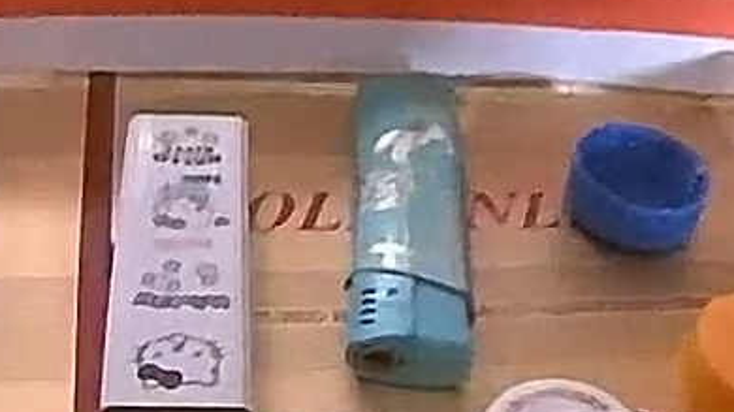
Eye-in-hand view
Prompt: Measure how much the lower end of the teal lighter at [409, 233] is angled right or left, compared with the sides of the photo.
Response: 0 degrees

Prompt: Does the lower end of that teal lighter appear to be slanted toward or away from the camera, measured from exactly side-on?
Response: toward

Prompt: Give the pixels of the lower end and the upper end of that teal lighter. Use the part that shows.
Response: [409, 391] and [410, 74]

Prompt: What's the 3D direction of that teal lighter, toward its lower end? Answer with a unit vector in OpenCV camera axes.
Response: [-0.03, 0.66, -0.75]

